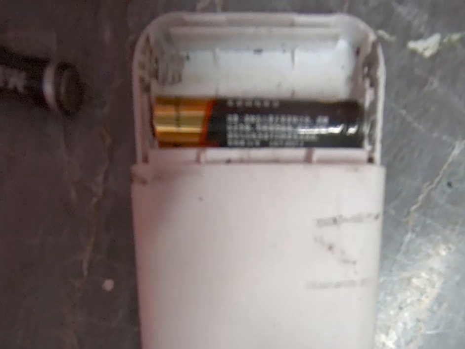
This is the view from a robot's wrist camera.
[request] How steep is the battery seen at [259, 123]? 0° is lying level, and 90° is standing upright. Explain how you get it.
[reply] Ends: right [366, 126]; left [151, 121]
Axis, left to right (right, down, forward): (1.00, 0.01, -0.06)
Up: (-0.08, -0.15, -0.99)
Result: 1°
